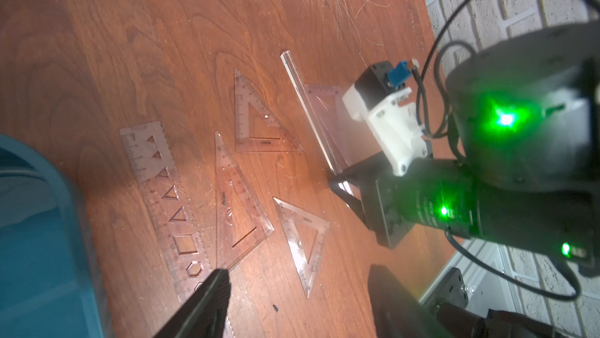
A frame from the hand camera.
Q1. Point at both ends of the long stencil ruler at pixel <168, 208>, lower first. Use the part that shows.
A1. <197, 293> and <140, 124>

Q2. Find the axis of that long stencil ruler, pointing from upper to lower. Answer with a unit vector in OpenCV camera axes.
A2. (0.31, 0.94, 0.12)

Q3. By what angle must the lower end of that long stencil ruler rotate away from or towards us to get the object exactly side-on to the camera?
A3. turn it towards us by 5°

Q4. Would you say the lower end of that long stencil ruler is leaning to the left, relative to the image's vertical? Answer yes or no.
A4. no

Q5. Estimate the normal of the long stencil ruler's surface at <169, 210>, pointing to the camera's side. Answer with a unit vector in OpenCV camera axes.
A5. (0.47, -0.04, -0.88)

